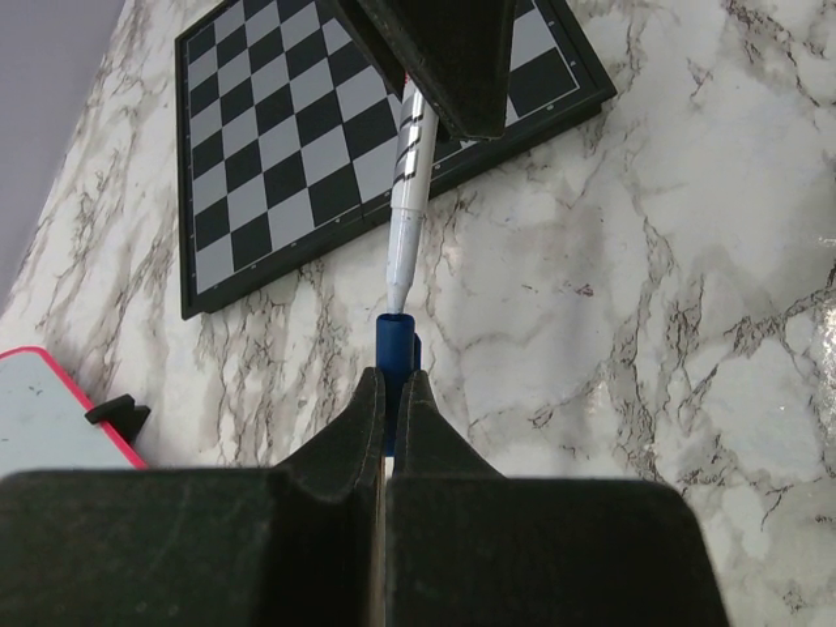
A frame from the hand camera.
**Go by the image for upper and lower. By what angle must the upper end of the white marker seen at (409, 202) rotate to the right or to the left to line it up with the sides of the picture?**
Turn it left by 7 degrees

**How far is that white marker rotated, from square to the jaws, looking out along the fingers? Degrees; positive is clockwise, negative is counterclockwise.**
10

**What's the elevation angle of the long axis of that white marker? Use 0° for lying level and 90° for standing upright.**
24 degrees

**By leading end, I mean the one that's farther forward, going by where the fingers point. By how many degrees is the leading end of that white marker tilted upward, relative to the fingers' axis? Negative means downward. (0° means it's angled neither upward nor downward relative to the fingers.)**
52

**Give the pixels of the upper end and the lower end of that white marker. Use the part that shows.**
(424, 81) and (395, 313)

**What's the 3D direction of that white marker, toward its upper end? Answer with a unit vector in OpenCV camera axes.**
x=0.13, y=-0.97, z=-0.20

